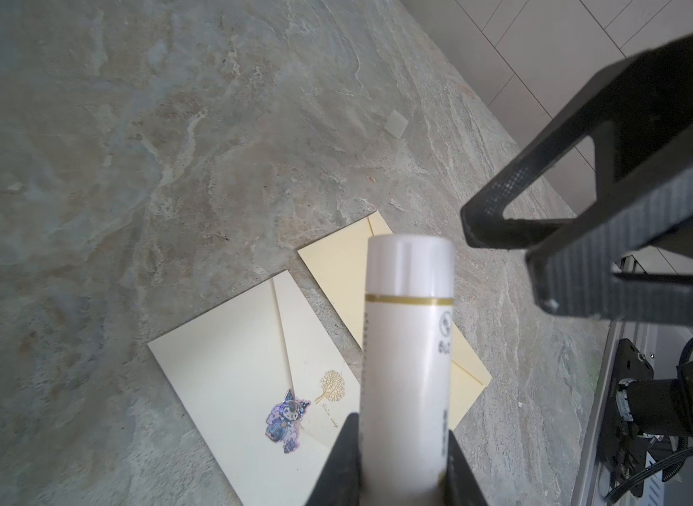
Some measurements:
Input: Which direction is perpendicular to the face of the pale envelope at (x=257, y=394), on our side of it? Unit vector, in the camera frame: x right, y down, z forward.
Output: x=0.32, y=-0.41, z=-0.85
